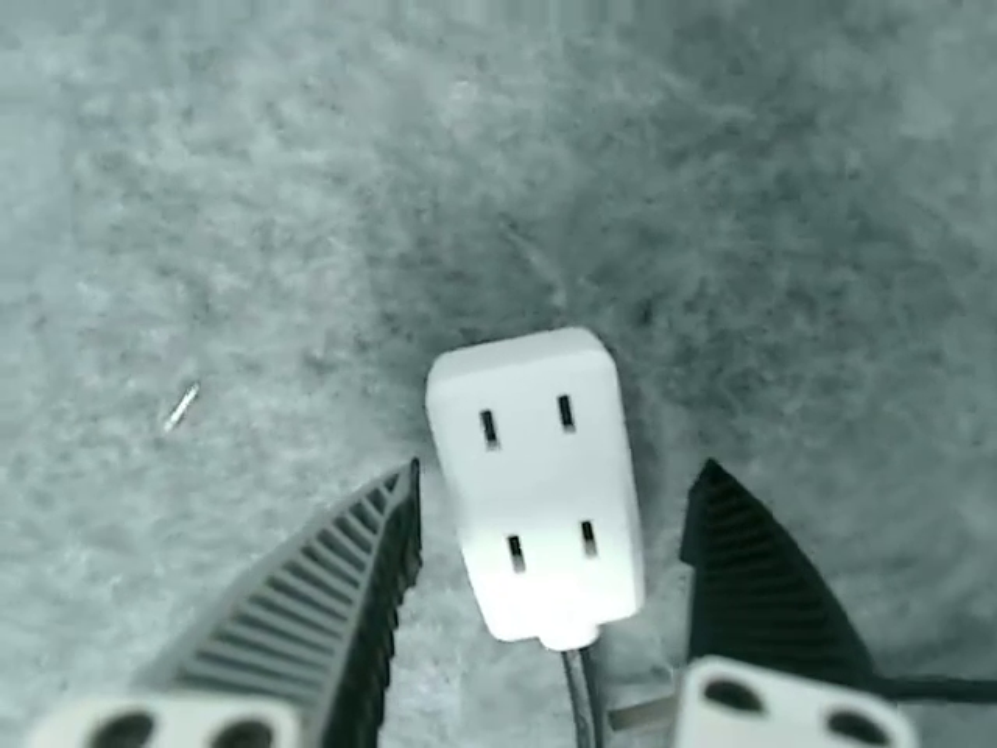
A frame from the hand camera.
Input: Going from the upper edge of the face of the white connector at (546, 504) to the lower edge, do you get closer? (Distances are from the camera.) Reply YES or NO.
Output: NO
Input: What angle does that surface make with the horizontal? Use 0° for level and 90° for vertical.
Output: 3 degrees
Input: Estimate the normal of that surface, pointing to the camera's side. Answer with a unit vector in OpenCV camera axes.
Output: (0.03, 0.31, -0.95)
